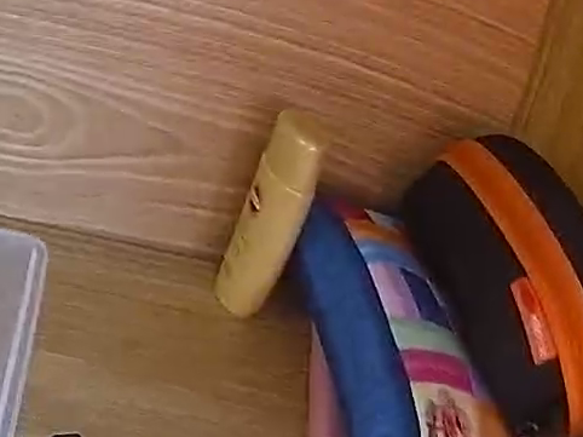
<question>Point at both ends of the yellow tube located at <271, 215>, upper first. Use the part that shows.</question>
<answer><306, 113> and <231, 314></answer>
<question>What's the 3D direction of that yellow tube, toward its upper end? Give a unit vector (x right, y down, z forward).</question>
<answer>(0.36, -0.84, -0.41)</answer>
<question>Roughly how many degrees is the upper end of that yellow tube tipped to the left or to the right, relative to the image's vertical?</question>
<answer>20° right.</answer>
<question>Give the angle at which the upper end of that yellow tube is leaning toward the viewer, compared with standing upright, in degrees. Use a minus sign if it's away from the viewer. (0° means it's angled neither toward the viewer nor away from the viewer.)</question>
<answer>0</answer>
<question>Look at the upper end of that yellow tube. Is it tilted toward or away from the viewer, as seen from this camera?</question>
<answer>Toward.</answer>
